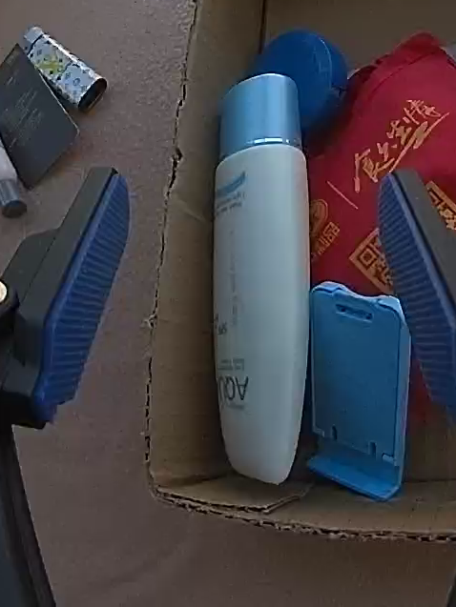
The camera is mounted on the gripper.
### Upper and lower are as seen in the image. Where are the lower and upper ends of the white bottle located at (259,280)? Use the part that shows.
(259,483) and (257,73)

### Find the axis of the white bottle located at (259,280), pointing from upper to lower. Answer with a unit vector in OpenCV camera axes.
x=-0.01, y=1.00, z=-0.10

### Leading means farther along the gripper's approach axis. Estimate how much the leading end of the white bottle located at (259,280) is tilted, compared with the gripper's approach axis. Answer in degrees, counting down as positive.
-43

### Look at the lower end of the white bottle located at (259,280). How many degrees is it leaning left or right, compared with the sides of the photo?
0 deg

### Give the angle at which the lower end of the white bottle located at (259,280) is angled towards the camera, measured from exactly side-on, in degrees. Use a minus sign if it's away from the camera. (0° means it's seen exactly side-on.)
9

